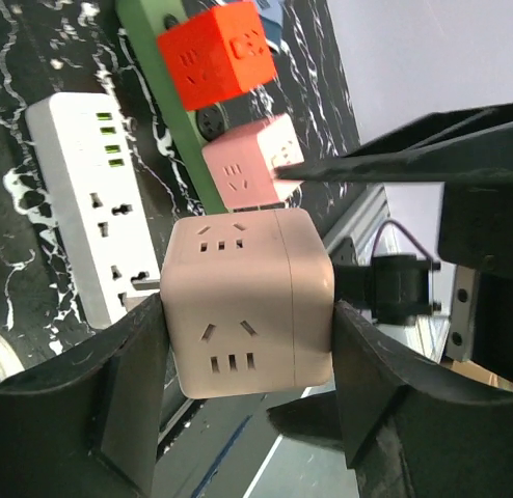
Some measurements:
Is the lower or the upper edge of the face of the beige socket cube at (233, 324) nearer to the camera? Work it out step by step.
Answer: Normal (right, down, forward): x=0.06, y=0.40, z=-0.91
Result: Upper
